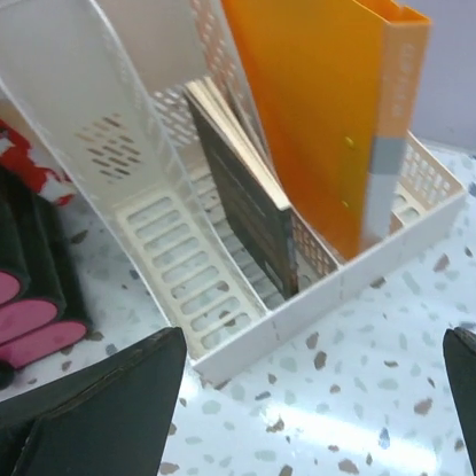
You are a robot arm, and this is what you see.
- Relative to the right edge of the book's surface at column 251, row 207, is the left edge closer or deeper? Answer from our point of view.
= deeper
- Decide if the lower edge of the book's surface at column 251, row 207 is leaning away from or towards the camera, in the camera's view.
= away from the camera
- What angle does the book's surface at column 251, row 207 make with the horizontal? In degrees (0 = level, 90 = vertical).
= 90°
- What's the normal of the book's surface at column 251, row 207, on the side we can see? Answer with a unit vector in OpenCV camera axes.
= [-0.84, 0.52, -0.15]
